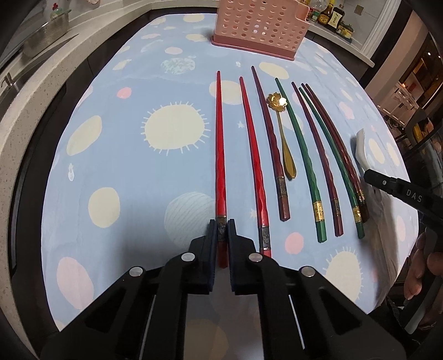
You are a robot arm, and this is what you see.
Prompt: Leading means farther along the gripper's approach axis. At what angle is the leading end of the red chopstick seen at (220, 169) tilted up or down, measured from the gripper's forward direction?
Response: 50° up.

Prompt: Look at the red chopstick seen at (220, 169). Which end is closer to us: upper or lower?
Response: The lower end.

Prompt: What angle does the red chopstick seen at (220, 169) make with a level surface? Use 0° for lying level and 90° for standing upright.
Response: 1°.

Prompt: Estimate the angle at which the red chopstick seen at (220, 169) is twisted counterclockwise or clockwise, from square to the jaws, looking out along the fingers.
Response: 2° counterclockwise.

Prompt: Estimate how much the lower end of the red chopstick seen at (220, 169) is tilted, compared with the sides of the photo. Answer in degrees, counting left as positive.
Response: -1

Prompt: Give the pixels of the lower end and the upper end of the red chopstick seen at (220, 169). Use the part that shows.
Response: (222, 268) and (218, 71)

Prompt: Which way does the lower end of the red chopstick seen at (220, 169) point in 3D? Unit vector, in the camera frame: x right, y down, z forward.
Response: (0.02, 0.91, -0.41)

